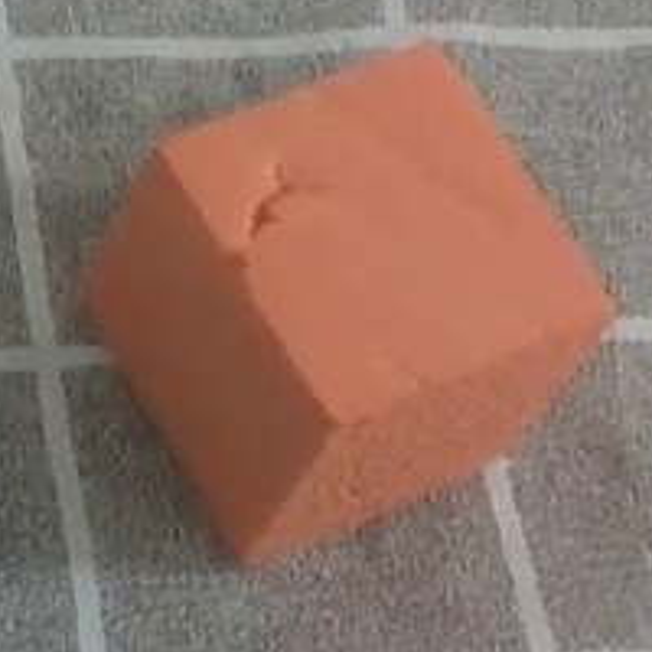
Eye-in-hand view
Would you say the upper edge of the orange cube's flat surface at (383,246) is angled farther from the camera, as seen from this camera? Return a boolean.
true

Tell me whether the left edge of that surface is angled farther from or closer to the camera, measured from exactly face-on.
closer

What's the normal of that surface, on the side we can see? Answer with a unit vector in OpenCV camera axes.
x=0.28, y=-0.45, z=-0.85

